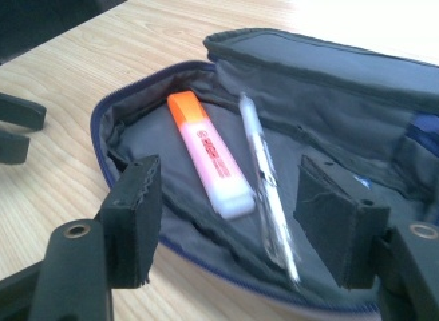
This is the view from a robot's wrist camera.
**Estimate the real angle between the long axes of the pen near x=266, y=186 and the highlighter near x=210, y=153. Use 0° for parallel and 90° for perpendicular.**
18°.

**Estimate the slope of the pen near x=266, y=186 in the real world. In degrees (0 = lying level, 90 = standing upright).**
9°.

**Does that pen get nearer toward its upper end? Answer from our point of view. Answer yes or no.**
No.

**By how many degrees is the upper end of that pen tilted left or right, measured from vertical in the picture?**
Left by 12°.

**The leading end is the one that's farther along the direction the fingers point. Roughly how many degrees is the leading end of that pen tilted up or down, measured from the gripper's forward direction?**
Up by 39°.

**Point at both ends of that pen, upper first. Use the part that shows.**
x=246, y=91 and x=288, y=288

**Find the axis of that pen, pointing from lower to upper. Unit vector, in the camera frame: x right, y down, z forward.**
x=-0.10, y=-0.84, z=0.54

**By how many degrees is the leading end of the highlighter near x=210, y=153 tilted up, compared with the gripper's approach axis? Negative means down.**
28

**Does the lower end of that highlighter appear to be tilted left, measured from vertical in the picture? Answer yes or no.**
No.

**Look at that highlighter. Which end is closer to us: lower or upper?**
The lower end.

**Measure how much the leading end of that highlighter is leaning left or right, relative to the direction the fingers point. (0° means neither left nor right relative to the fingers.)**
Left by 21°.

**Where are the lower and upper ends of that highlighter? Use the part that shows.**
x=242, y=216 and x=178, y=90

